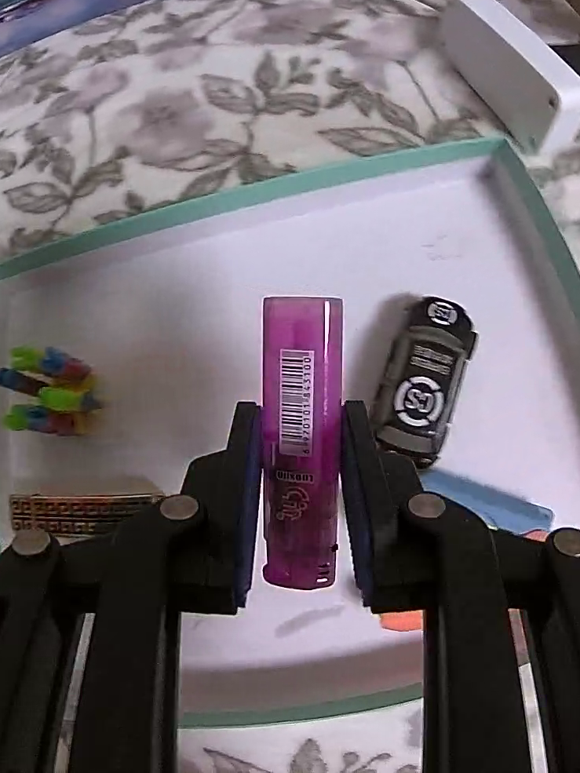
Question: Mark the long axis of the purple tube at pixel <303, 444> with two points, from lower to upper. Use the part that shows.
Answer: <302, 589> and <303, 298>

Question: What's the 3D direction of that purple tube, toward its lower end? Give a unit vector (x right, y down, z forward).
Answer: [0.00, 1.00, 0.10]

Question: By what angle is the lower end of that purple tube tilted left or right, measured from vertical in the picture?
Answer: 0°.

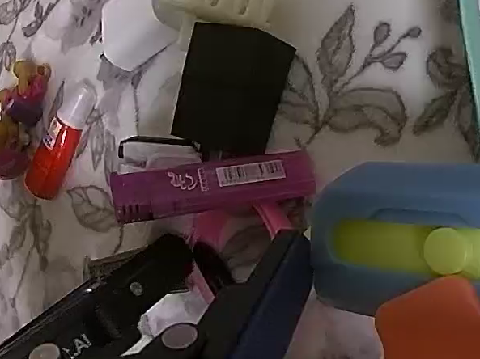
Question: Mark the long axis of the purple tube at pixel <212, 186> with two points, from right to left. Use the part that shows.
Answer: <313, 169> and <112, 202>

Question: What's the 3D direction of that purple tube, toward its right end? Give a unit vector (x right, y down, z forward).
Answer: [0.97, -0.17, 0.18]

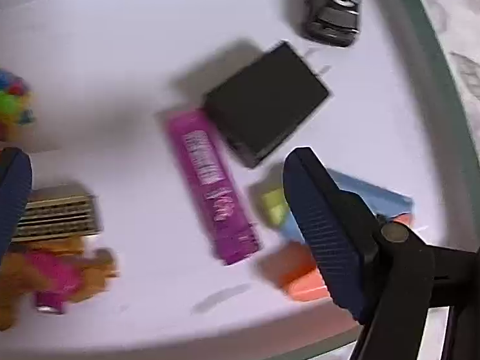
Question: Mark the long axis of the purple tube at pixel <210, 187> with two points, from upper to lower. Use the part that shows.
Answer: <179, 112> and <241, 260>

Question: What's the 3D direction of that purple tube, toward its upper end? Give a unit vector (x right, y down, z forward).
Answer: [-0.40, -0.92, 0.01]

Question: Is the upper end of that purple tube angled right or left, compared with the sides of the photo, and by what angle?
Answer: 23° left.

